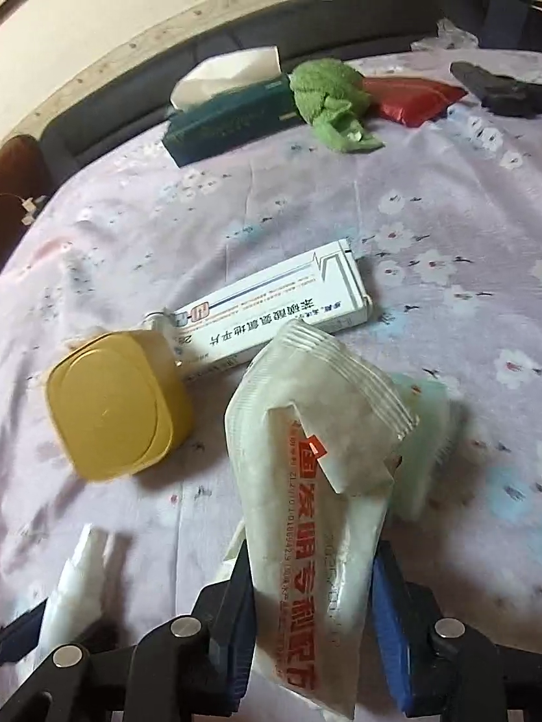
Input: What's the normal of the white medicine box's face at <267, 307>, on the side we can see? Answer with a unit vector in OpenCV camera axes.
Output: x=-0.38, y=-0.49, z=-0.78
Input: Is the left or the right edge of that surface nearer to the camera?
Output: Right
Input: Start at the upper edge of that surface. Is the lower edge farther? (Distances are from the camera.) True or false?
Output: False
